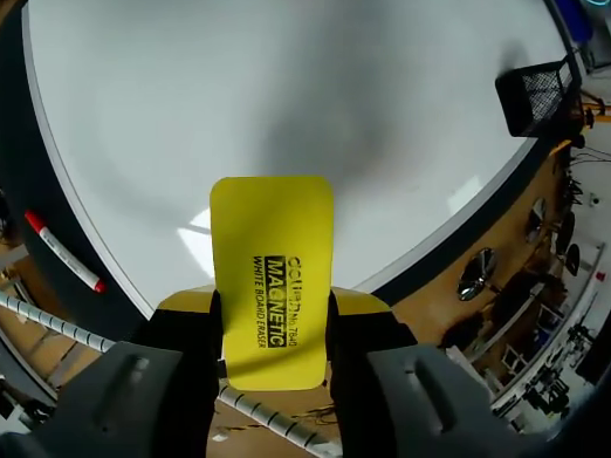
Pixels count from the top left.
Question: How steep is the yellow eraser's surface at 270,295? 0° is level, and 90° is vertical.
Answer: 11 deg

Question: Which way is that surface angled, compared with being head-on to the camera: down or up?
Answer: down

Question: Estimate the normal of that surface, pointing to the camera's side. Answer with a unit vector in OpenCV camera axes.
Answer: (0.15, 0.14, -0.98)

